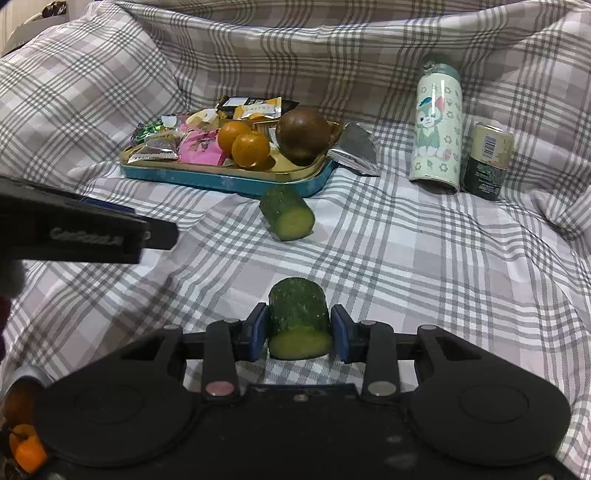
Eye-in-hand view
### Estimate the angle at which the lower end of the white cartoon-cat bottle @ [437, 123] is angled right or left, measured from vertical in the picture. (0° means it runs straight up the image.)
Left by 2°.

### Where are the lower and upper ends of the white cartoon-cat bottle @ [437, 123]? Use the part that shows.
[433, 186] and [437, 60]

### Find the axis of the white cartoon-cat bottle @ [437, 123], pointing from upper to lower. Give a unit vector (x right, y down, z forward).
x=-0.19, y=0.98, z=0.01

